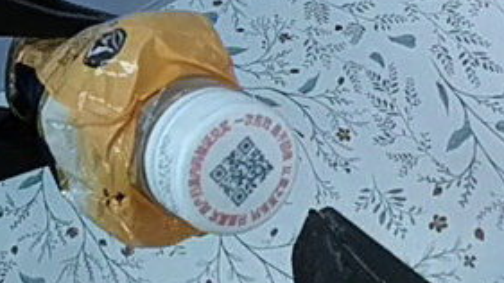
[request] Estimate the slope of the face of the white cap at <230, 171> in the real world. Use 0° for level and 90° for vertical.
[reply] 51 degrees.
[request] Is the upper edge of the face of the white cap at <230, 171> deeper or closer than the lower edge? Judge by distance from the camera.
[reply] Closer.
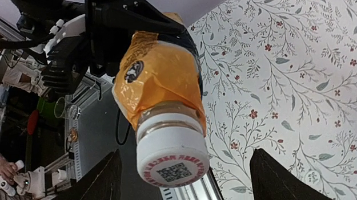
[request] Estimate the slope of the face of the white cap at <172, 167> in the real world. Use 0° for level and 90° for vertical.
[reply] 64 degrees.
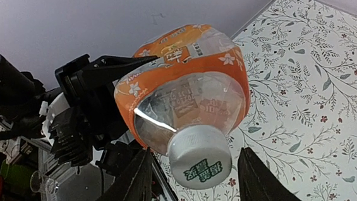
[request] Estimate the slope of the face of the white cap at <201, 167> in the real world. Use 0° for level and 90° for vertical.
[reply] 61 degrees.
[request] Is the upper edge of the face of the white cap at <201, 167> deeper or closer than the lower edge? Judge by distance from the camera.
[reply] Closer.
